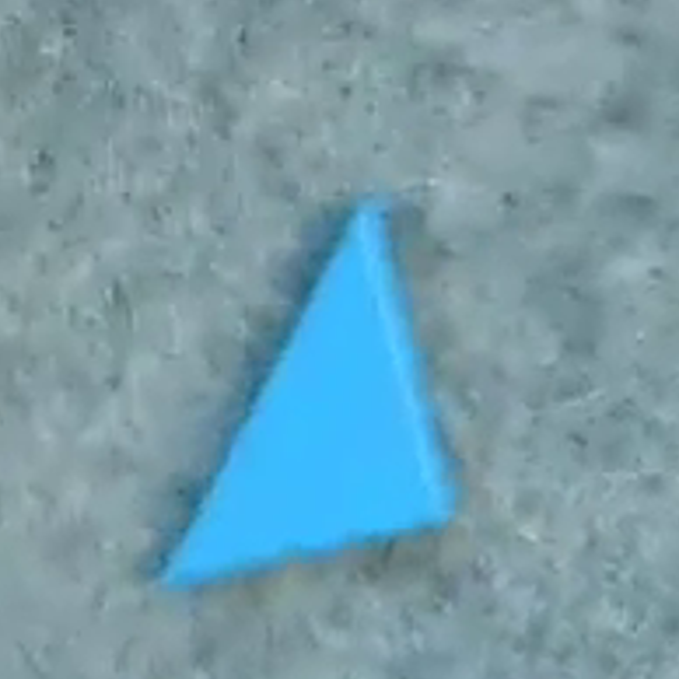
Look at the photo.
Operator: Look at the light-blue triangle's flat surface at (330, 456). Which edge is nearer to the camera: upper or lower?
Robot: upper
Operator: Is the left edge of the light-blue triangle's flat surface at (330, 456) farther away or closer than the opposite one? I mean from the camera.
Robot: farther away
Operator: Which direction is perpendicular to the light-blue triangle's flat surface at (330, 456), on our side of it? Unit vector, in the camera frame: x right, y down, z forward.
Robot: (-0.25, 0.11, -0.96)
